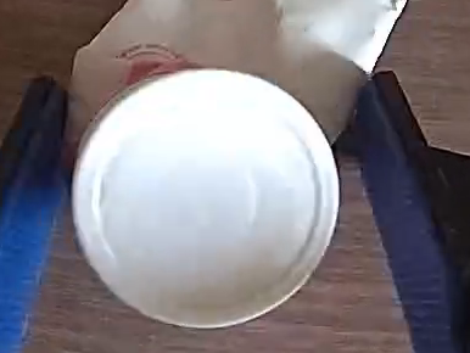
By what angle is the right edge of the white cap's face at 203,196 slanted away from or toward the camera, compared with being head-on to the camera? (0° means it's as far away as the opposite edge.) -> Away from the camera by 6°
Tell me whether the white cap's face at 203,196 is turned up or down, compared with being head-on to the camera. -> Down
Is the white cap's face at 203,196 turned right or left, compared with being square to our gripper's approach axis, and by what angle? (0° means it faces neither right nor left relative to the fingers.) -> Right by 7°
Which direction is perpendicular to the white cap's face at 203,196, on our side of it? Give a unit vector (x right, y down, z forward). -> x=0.14, y=0.18, z=-0.97
